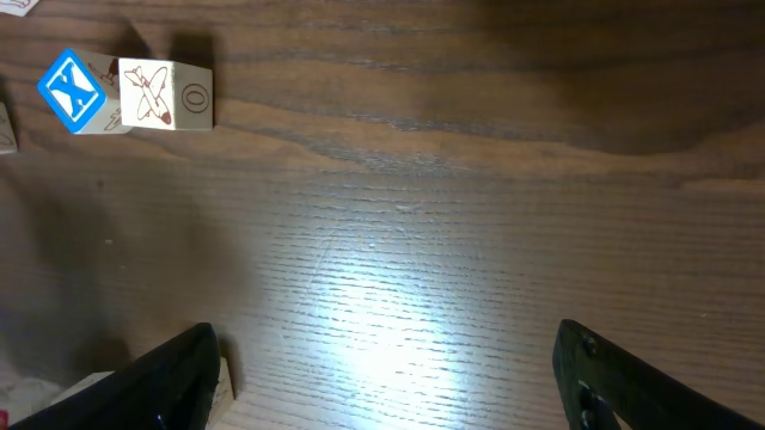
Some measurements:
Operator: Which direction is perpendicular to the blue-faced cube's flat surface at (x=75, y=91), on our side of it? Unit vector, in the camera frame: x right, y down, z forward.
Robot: (-0.20, 0.20, -0.96)
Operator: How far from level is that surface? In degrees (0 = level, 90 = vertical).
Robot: 1 deg.
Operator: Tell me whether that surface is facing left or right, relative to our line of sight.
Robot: Left.
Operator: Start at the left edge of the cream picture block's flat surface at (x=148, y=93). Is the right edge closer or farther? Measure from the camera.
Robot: Closer.
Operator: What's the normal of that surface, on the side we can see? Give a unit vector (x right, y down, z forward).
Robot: (-0.21, 0.21, -0.95)
